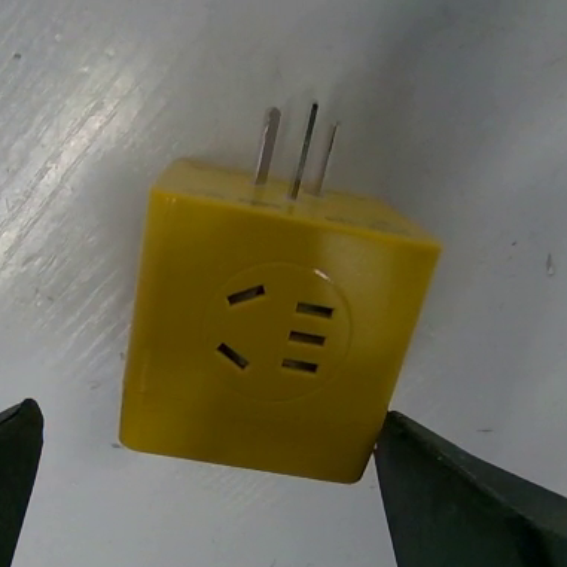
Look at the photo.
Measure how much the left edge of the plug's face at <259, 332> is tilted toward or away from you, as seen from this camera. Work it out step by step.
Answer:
Normal (right, down, forward): [0.10, 0.30, -0.95]
Result: 4° toward
